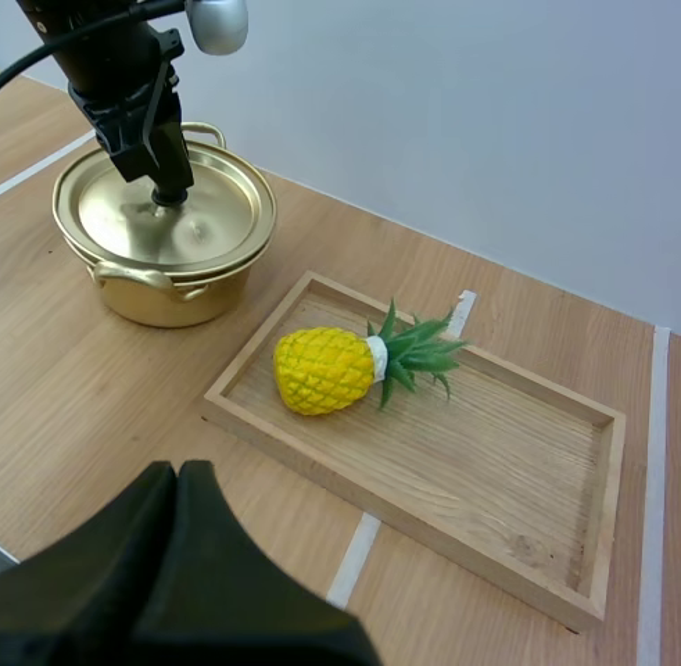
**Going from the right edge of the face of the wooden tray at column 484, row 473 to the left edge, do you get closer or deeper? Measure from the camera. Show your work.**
Normal (right, down, forward): (0.21, -0.66, -0.72)
Result: closer

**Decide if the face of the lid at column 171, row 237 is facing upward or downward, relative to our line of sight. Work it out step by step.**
Normal (right, down, forward): (0.22, -0.67, -0.71)
Result: up

